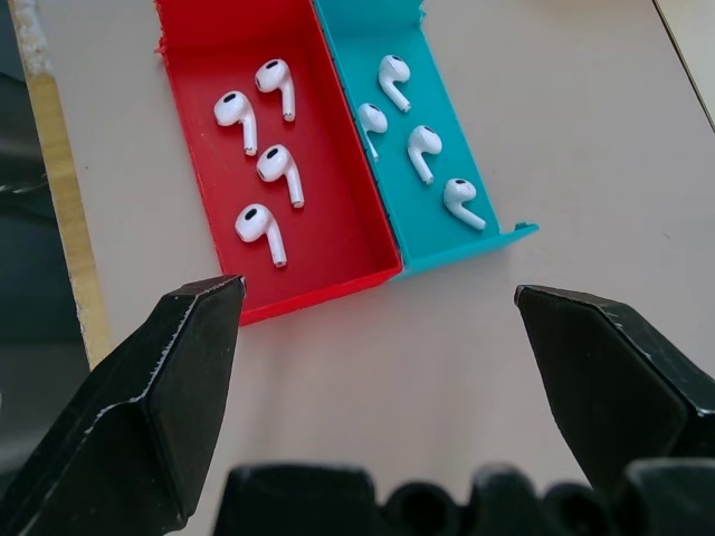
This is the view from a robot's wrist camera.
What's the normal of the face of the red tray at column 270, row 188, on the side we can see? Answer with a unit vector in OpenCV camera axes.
(0.22, -0.24, -0.94)
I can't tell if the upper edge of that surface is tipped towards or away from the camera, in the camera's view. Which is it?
away
